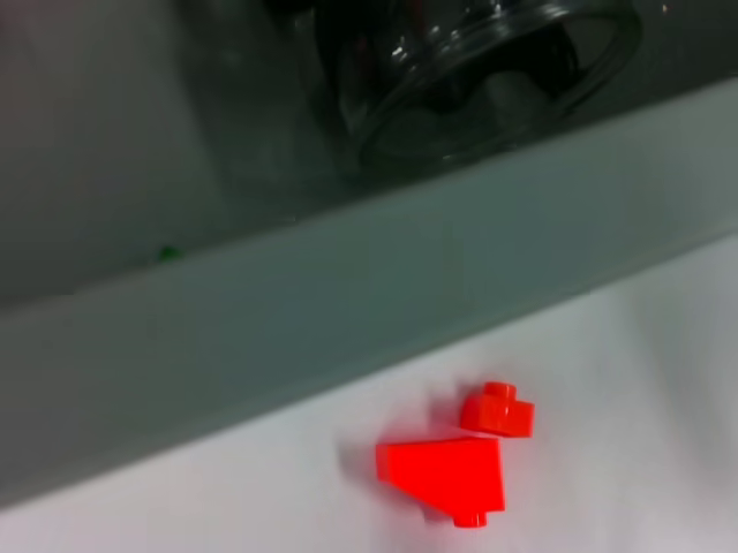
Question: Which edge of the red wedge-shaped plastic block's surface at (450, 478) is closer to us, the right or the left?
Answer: the left edge

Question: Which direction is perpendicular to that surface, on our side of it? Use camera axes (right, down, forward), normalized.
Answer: (0.20, -0.14, -0.97)

